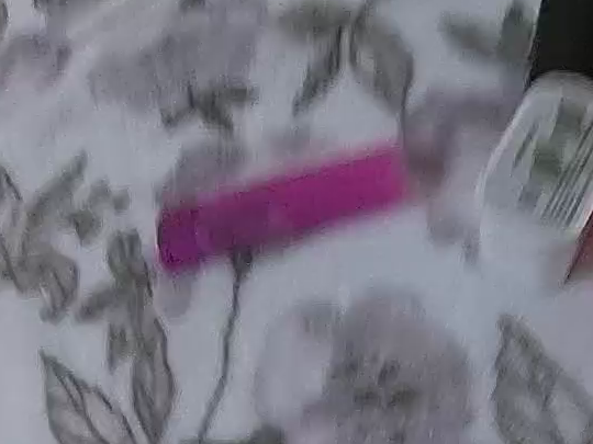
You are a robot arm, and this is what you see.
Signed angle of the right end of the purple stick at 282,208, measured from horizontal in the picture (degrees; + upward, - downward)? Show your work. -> Ends: right 411,176; left 155,244
Result: 15
